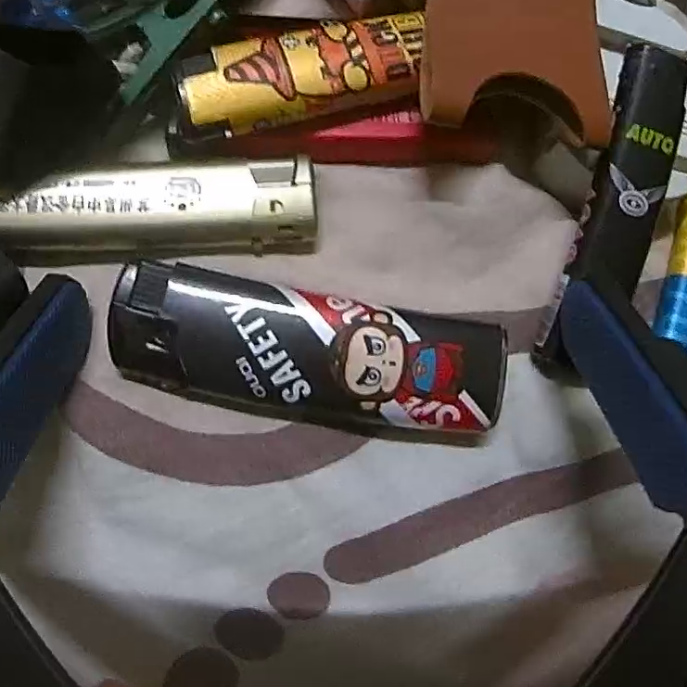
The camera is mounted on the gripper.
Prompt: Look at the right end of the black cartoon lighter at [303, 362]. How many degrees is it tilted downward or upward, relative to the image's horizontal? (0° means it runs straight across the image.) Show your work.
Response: Ends: right [504, 393]; left [107, 311]
Result: 12° down.

